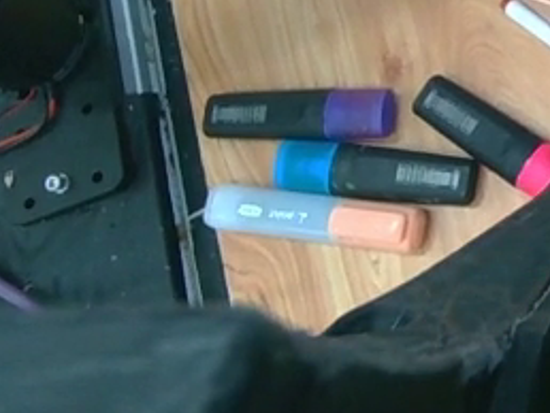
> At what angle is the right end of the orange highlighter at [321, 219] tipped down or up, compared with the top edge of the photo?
8° down
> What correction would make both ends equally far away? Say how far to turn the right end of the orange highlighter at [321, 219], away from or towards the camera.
turn it 34° away from the camera
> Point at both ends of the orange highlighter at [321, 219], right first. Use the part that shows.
[427, 233] and [206, 204]
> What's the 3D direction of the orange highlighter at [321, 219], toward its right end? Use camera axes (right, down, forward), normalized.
(0.80, 0.15, -0.58)
